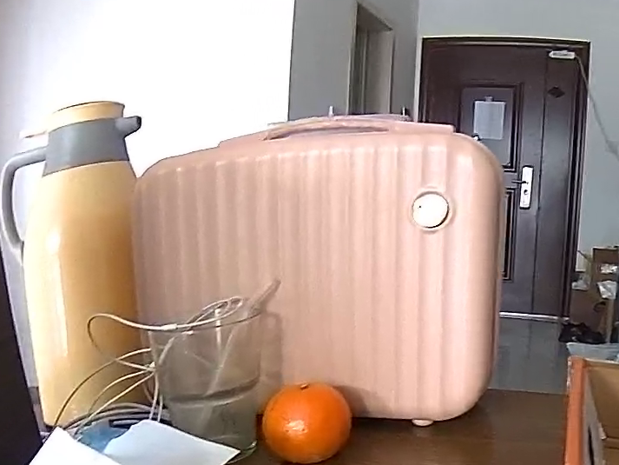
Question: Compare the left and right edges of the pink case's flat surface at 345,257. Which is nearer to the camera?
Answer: The right edge

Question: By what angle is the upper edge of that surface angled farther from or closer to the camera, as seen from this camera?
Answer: Closer to the camera by 7°

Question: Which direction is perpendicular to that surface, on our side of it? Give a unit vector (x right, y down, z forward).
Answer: x=-0.30, y=0.08, z=-0.95

